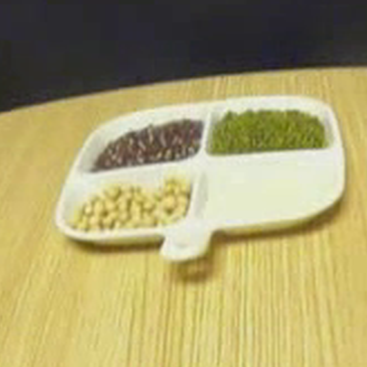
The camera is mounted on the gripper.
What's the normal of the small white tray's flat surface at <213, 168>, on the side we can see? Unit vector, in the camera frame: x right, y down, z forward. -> (-0.19, -0.83, -0.52)
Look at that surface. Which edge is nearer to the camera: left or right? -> right
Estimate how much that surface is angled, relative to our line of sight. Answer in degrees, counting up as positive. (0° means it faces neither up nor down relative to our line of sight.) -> 59
